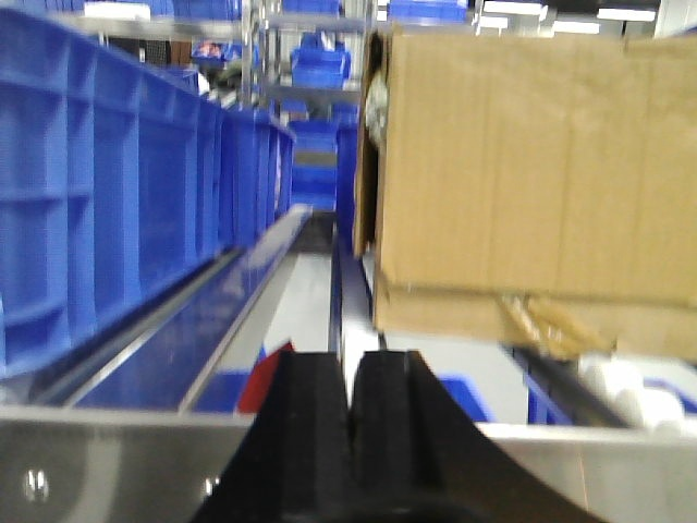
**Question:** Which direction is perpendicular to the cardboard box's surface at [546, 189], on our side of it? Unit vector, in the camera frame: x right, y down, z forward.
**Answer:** [-0.08, 0.15, -0.98]

